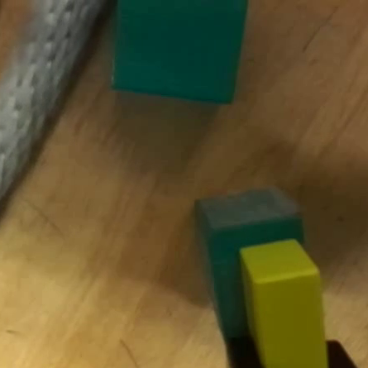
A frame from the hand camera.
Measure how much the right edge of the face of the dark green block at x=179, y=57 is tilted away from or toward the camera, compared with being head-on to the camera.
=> away from the camera by 3 deg
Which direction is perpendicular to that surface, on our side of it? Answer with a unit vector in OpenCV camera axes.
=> [0.06, 0.21, -0.98]
